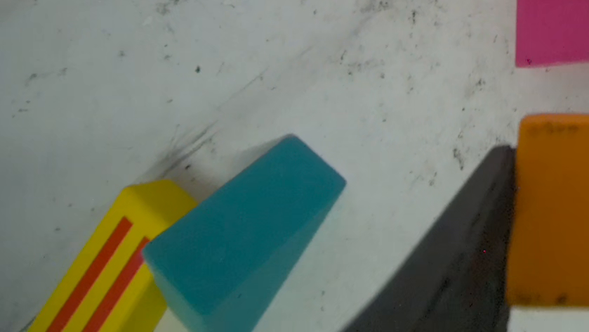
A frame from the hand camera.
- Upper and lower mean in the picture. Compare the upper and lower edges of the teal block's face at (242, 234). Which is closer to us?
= the lower edge
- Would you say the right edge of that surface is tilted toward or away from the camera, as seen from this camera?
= toward the camera
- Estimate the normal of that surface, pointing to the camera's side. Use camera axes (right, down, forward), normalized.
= x=-0.17, y=-0.43, z=-0.88
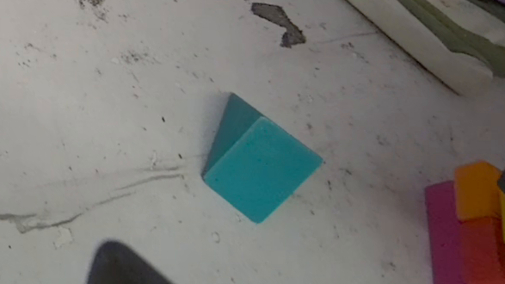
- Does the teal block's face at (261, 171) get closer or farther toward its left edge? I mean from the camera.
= closer
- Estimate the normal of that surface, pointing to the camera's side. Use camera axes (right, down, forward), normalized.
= x=0.29, y=0.26, z=-0.92
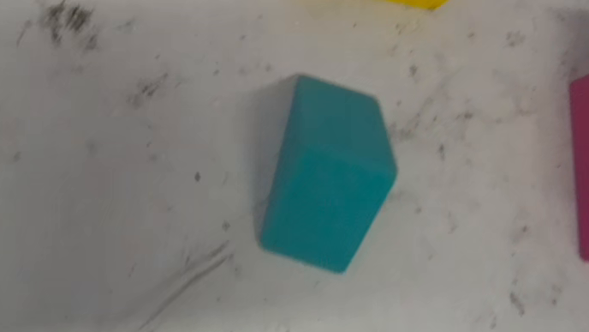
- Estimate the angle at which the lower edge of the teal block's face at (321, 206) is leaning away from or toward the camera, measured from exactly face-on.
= 38° away from the camera
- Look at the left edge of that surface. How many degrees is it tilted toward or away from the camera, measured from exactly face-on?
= 3° toward the camera
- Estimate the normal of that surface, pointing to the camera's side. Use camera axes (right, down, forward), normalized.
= x=0.01, y=0.57, z=-0.82
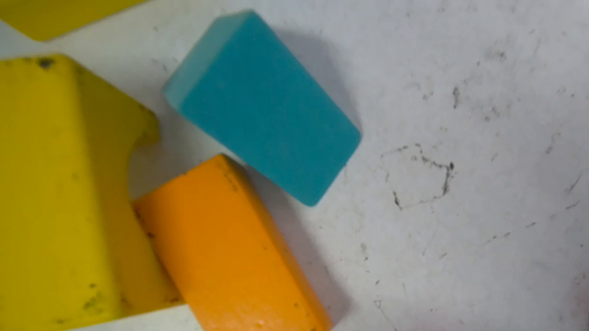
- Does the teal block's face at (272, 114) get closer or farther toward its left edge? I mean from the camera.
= closer
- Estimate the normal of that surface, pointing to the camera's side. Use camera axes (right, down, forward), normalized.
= x=0.32, y=0.19, z=-0.93
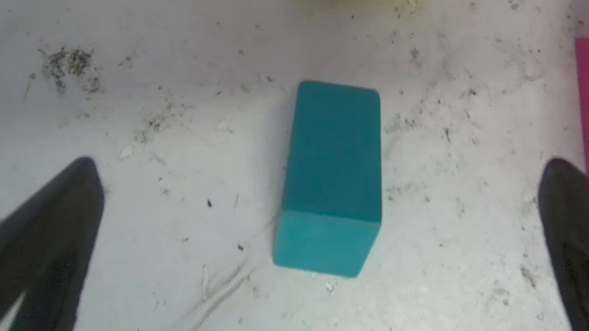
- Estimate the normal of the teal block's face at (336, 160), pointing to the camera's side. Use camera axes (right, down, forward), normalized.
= x=0.06, y=-0.45, z=-0.89
